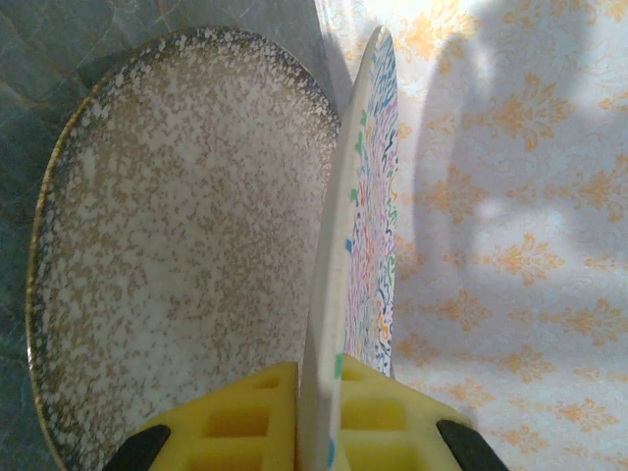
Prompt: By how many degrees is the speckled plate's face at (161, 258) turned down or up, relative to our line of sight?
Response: 3 deg down.

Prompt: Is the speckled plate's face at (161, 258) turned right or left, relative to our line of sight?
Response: Right.

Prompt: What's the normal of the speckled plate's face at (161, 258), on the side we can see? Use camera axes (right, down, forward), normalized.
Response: (0.89, 0.01, -0.46)

